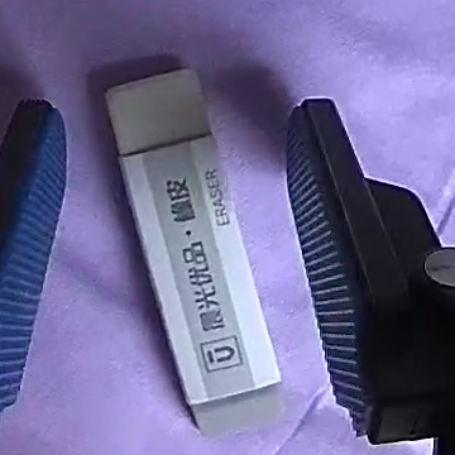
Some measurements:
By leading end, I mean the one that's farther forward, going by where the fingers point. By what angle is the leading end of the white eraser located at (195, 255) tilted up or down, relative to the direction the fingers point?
up by 60°
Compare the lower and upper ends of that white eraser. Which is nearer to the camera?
the upper end
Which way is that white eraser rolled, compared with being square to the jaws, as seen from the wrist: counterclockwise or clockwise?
counterclockwise
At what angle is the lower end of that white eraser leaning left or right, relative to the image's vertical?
right by 15°
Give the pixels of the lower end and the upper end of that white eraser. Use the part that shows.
(244, 428) and (148, 78)
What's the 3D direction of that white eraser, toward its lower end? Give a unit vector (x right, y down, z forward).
[0.26, 0.96, 0.14]
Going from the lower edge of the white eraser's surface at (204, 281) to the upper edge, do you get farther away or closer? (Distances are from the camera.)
closer
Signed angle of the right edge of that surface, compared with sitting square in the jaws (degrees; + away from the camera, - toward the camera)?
2
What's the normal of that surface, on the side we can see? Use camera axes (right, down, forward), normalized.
[0.10, 0.13, -0.99]
